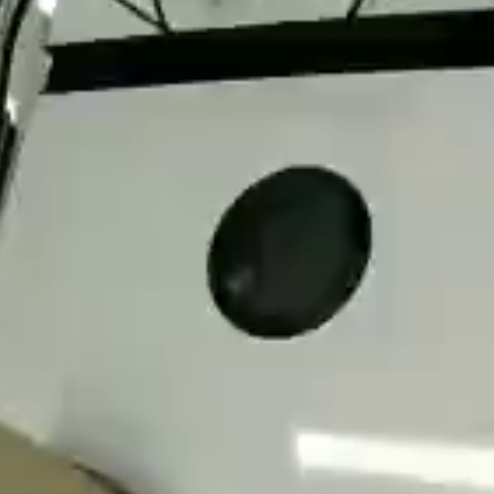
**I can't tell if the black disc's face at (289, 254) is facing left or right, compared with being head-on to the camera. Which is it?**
Left.

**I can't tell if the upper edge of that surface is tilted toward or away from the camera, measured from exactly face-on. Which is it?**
Away.

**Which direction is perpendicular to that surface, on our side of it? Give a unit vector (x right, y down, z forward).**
x=-0.63, y=-0.49, z=-0.61

